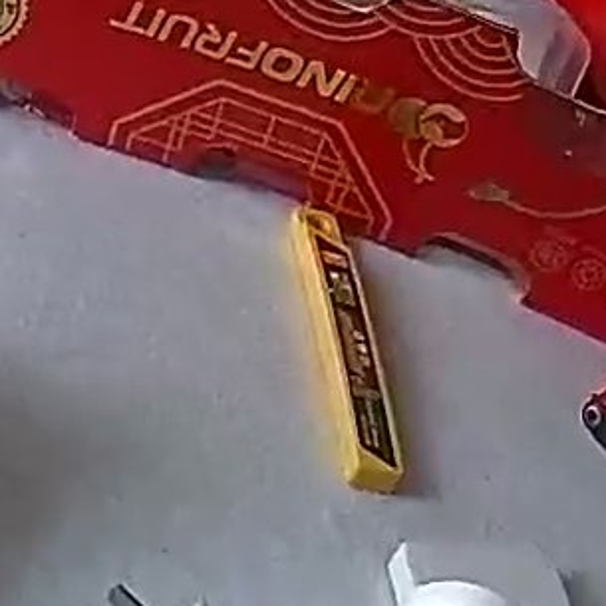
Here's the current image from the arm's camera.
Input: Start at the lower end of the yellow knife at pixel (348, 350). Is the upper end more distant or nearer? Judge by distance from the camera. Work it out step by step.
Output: Ends: upper (307, 206); lower (381, 495)
Axis, lower to upper (right, down, forward): [-0.17, -0.70, 0.69]
Result: More distant.
